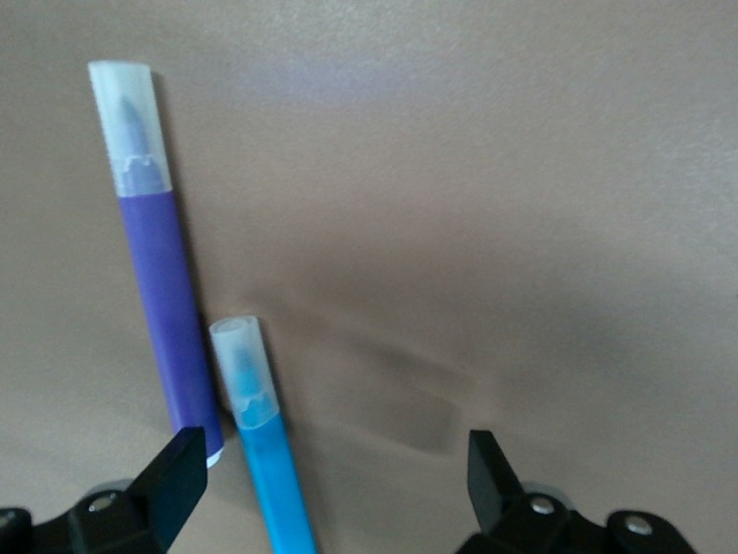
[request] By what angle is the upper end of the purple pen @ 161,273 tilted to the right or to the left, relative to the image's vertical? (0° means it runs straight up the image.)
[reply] to the left by 13 degrees
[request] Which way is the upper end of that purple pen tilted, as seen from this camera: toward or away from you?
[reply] toward me
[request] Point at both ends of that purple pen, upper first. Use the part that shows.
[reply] 113,61 and 208,466
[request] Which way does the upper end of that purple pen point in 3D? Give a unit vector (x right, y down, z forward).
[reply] x=-0.09, y=-0.95, z=-0.28
